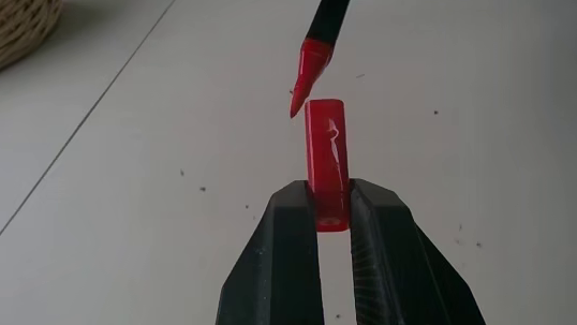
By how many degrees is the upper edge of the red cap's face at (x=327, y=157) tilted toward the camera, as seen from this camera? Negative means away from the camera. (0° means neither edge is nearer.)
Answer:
-22
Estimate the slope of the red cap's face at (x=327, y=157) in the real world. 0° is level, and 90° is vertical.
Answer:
26°
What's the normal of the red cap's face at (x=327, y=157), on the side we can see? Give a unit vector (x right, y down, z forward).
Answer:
(-0.07, -0.36, -0.93)
